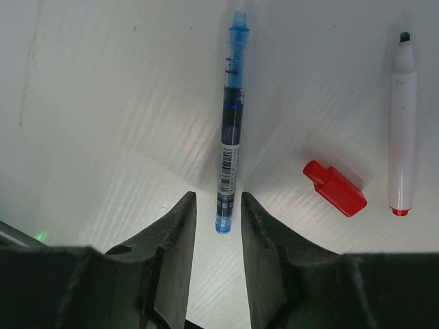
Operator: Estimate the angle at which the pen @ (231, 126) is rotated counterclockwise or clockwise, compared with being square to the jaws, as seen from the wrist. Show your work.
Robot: Ends: upper (240, 7); lower (223, 233)
Axis, lower to upper (right, down, forward): x=0.05, y=-0.90, z=-0.43
Fingers: x=0.00, y=-0.78, z=0.63
Result: 3° CW
